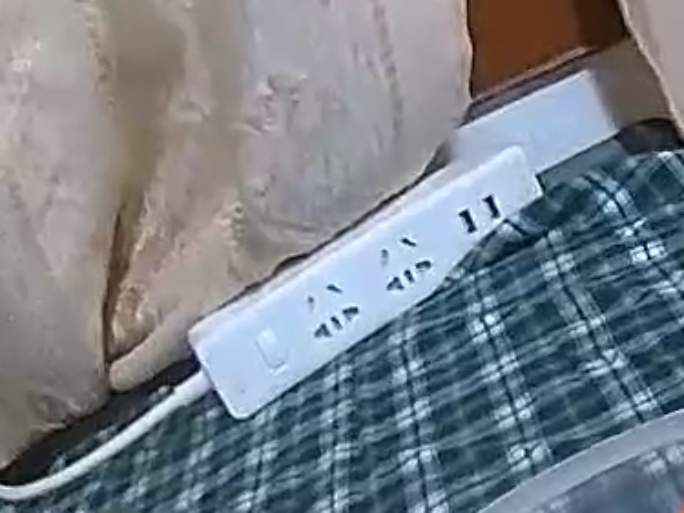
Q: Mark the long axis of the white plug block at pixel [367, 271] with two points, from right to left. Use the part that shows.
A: [530, 162] and [211, 386]
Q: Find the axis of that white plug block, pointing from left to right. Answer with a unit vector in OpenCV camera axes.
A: x=0.83, y=-0.54, z=0.12
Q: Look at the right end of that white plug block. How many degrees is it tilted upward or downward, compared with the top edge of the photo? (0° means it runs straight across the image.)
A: upward by 35°
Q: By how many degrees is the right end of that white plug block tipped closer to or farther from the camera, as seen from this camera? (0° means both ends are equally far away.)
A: farther from the camera by 8°
